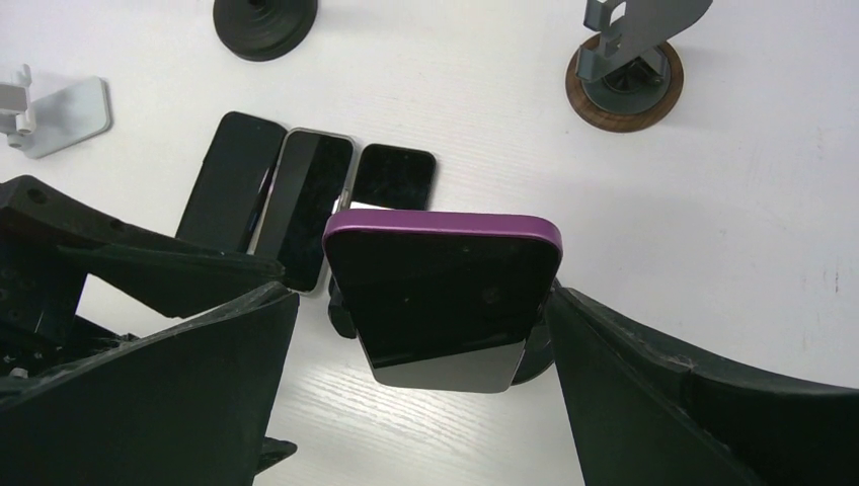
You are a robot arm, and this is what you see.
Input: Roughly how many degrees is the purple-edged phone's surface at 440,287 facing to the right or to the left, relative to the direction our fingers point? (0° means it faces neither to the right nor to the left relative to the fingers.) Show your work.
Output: Normal (right, down, forward): [-0.07, 0.73, -0.68]
Fingers: [0.00, -0.77, 0.64]
Result: to the left by 4 degrees
